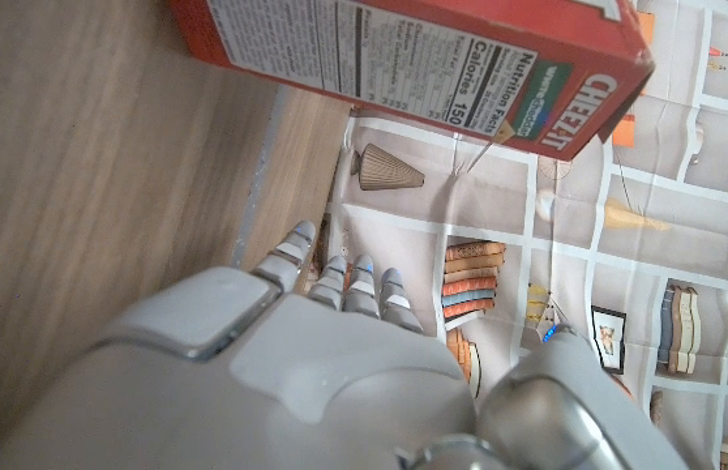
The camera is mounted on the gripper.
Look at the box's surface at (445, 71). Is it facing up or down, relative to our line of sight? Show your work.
Normal (right, down, forward): x=-0.24, y=0.85, z=-0.48
Result: down
